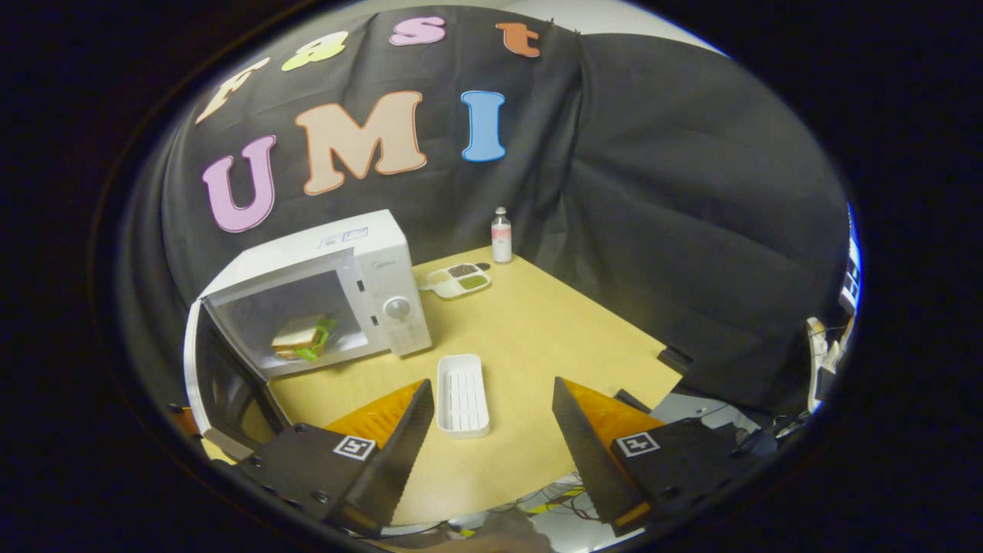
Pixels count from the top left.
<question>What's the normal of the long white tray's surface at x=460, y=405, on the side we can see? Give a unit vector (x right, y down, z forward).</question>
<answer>x=0.07, y=-0.86, z=-0.50</answer>
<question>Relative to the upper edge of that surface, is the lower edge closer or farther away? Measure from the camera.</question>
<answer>Closer</answer>
